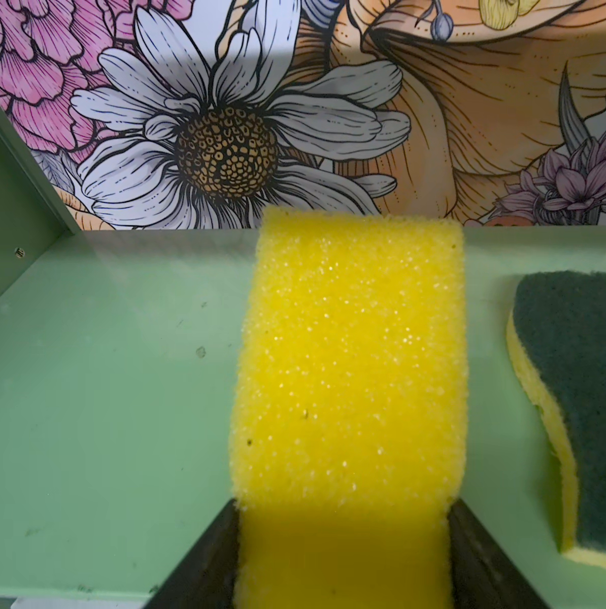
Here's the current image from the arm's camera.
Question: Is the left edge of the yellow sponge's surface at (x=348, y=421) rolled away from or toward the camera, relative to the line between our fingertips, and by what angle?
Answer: away by 1°

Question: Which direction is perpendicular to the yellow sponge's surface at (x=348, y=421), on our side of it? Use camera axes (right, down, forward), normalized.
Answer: (-0.13, -0.34, -0.93)

